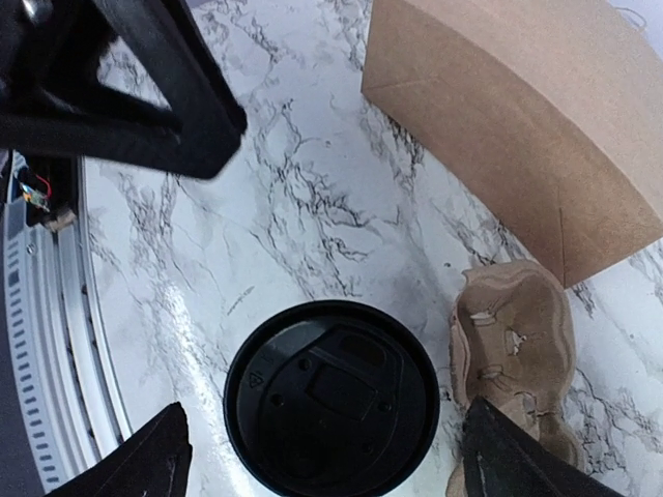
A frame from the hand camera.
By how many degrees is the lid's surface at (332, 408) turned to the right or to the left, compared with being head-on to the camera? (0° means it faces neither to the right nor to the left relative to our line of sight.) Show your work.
Normal (right, down, forward): (-0.01, -0.29, -0.96)
Result: 0°.
